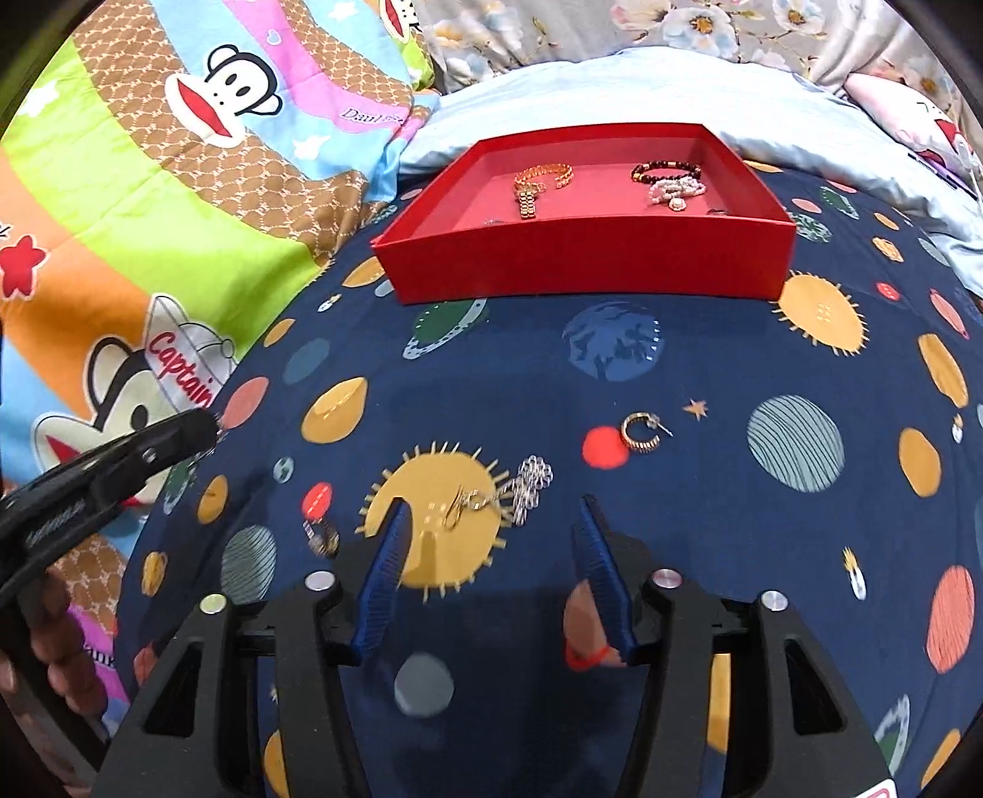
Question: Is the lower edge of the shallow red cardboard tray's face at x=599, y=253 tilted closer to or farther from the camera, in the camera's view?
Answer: farther from the camera

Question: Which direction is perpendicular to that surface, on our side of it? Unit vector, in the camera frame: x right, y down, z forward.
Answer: x=-0.23, y=0.81, z=-0.54

